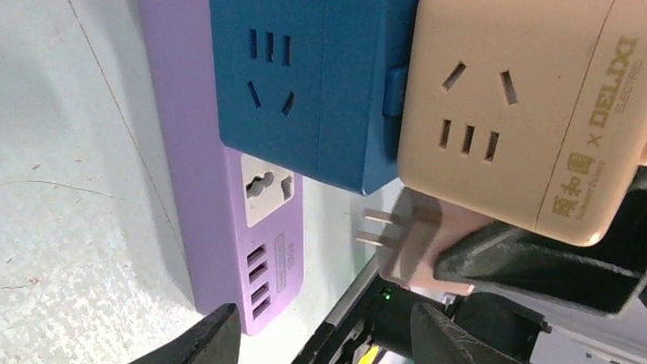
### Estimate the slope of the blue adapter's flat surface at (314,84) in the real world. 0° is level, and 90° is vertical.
85°

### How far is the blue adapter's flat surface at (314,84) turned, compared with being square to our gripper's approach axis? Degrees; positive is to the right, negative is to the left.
-38

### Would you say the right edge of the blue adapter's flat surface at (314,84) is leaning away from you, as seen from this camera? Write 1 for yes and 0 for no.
0

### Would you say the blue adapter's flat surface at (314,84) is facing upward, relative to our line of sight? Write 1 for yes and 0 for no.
0

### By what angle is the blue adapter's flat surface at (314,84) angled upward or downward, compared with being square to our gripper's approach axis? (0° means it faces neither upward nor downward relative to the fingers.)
20° up

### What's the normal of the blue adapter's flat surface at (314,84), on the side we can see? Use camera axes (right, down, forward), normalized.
(-0.60, 0.29, -0.75)

